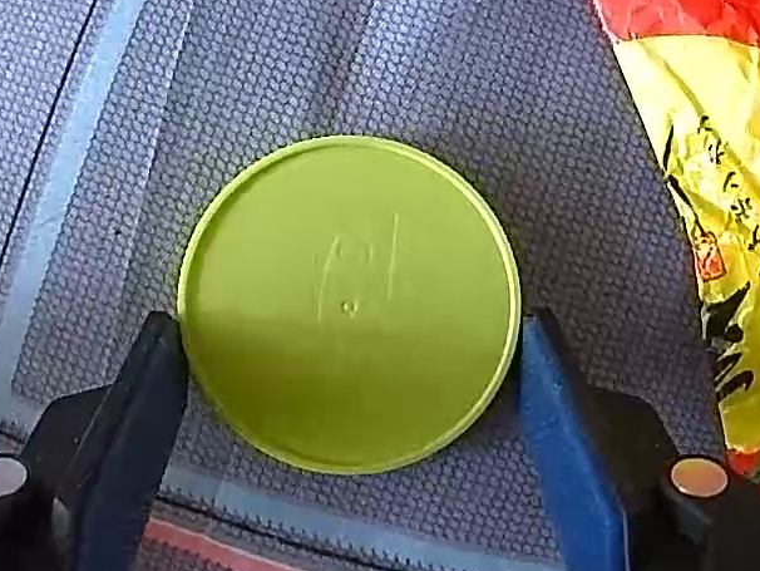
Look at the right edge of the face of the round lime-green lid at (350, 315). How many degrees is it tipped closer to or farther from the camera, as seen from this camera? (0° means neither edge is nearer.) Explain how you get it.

Normal (right, down, forward): [-0.01, 0.06, -1.00]
Result: closer to the camera by 3°

